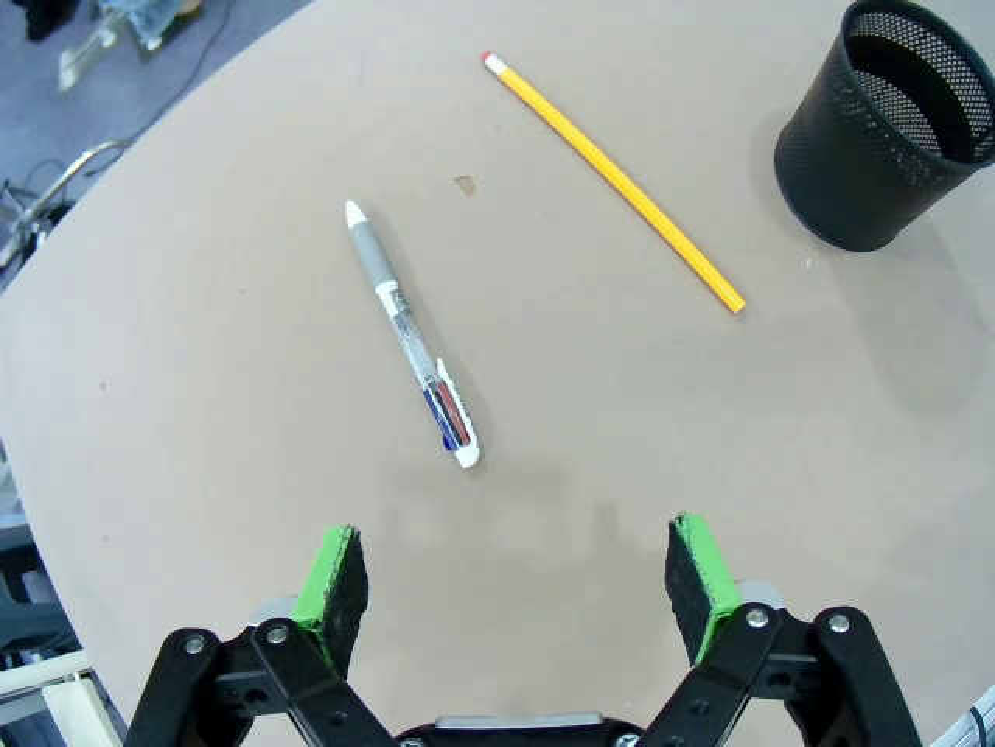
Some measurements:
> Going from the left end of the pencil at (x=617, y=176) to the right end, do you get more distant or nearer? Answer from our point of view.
Nearer
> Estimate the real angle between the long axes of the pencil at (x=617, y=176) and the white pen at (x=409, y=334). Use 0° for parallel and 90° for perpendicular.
12°
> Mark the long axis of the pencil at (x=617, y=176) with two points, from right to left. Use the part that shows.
(x=740, y=309) and (x=482, y=55)
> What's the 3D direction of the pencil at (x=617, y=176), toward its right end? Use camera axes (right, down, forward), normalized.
(0.62, 0.76, -0.18)
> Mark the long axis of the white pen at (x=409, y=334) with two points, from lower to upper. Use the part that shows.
(x=475, y=465) and (x=346, y=201)
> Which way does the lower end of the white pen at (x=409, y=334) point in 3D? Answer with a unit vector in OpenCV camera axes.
(0.46, 0.88, -0.16)
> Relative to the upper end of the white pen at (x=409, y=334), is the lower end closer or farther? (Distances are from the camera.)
Closer
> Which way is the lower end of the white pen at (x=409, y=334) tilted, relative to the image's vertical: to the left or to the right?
Right
